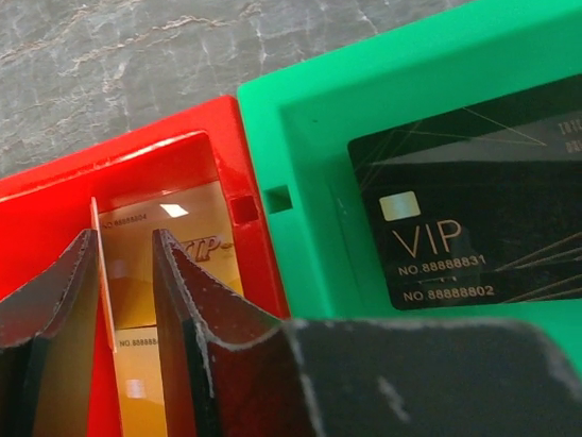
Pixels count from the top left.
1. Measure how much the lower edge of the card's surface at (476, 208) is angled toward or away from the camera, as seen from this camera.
4 degrees toward
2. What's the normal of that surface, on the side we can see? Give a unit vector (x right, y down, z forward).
[-0.21, -0.05, -0.98]
